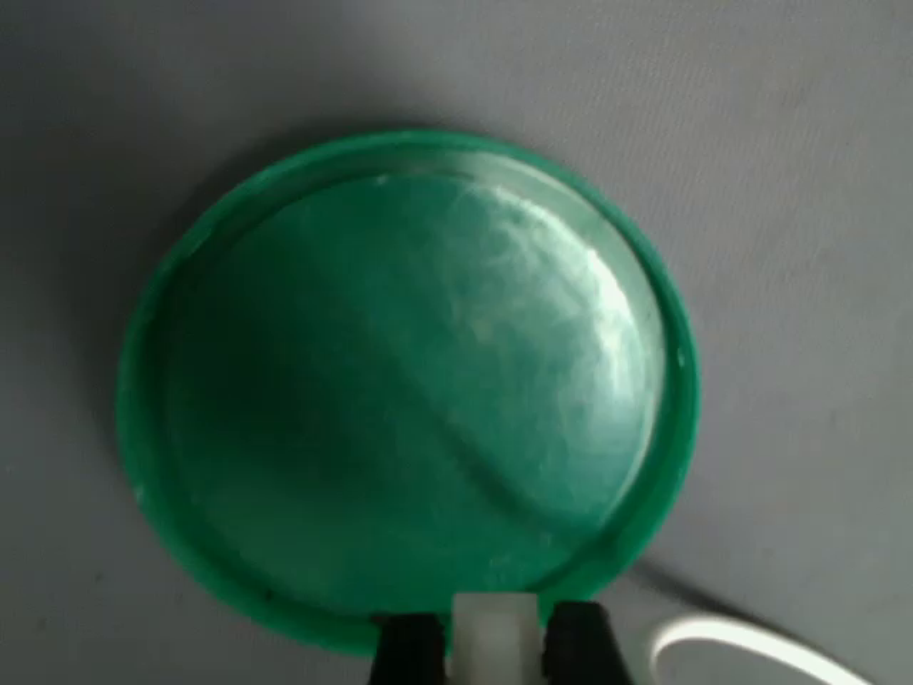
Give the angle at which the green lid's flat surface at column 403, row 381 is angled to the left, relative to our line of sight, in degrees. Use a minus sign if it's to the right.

0

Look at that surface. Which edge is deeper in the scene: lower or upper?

The lower edge.

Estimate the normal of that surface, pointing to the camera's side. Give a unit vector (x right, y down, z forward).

x=0.06, y=0.36, z=-0.93

